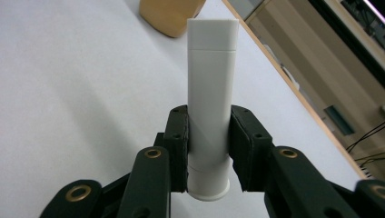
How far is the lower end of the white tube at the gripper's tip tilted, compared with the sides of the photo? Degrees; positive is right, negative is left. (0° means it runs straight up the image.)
-2
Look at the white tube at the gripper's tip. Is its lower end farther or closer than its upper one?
Farther.
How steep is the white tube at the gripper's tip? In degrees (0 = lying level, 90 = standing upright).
42°.
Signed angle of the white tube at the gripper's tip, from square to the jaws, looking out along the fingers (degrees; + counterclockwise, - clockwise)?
0
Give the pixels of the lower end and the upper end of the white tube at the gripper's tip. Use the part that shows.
(206,201) and (213,19)
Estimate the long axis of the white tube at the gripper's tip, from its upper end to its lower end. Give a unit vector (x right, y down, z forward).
x=-0.01, y=0.95, z=0.31
